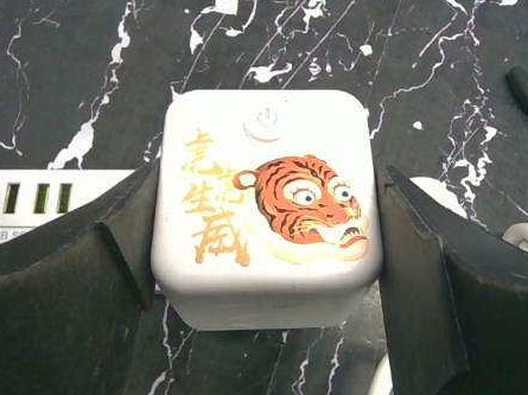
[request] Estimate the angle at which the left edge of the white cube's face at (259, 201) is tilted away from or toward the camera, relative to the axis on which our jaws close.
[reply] 3° toward
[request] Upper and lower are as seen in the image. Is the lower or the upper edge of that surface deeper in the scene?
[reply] Upper
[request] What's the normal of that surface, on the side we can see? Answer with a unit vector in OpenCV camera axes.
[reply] [0.00, -0.36, -0.93]
